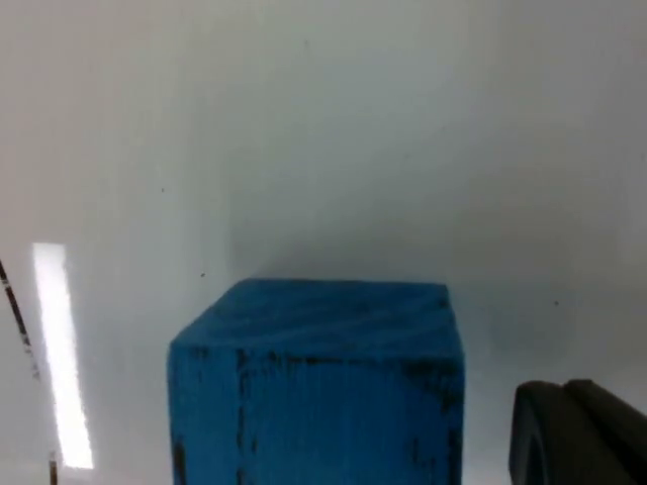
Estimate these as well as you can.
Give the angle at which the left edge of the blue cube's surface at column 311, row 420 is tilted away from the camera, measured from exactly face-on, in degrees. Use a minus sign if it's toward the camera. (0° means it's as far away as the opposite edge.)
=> 11
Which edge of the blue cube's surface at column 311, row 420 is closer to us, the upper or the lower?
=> Upper
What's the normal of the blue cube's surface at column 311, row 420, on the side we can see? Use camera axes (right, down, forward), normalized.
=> x=-0.16, y=0.13, z=-0.98
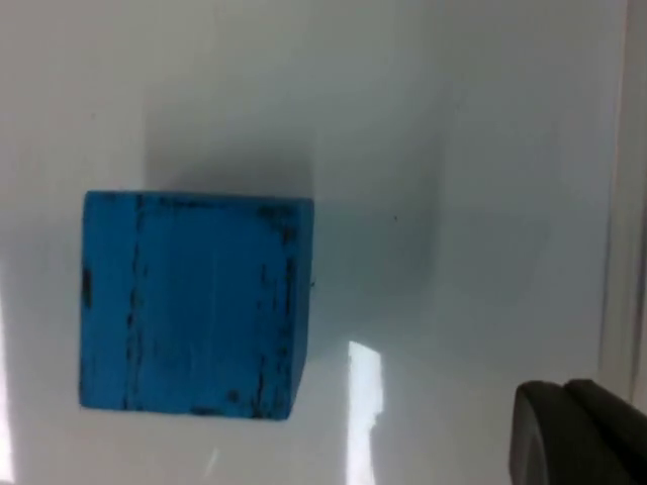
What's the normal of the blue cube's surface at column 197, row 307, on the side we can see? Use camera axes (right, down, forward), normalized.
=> x=-0.07, y=0.04, z=-1.00
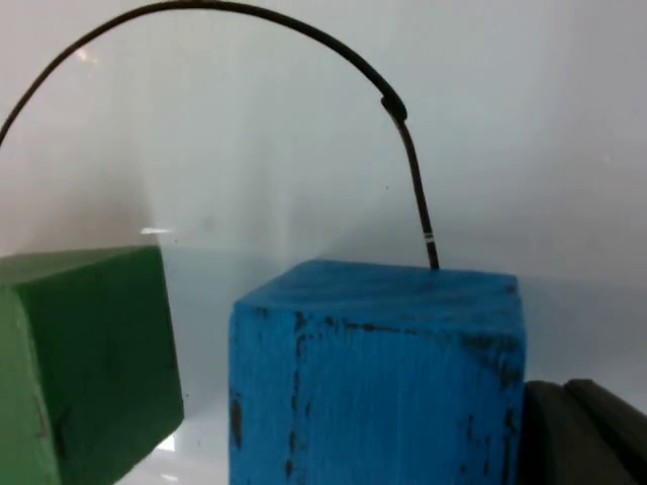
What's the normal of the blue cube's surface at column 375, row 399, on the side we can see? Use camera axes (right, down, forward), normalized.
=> x=-0.30, y=0.00, z=-0.95
